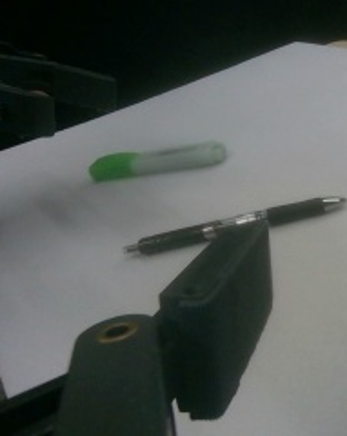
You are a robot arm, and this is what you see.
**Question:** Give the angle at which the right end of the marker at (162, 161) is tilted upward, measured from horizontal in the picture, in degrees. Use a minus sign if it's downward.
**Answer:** 8

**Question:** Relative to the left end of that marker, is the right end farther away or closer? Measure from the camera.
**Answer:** closer

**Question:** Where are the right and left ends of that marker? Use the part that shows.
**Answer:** (226, 152) and (88, 171)

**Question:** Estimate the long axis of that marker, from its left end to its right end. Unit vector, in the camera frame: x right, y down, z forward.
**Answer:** x=0.88, y=-0.12, z=-0.45

